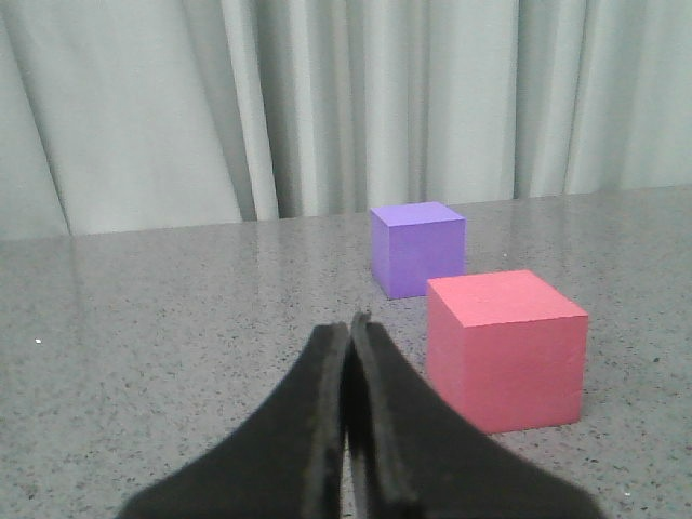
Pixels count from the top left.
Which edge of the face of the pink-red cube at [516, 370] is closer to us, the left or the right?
The left edge
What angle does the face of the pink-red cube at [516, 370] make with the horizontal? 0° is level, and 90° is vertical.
88 degrees
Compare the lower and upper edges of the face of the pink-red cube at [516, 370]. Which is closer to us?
The upper edge
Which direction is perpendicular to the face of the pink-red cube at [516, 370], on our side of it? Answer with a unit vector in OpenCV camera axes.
[0.12, 0.30, -0.95]
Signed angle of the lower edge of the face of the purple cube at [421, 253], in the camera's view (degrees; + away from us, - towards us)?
19
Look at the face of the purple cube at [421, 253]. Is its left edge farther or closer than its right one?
Closer
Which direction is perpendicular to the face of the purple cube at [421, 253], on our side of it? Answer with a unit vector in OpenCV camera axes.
[0.19, 0.32, -0.93]
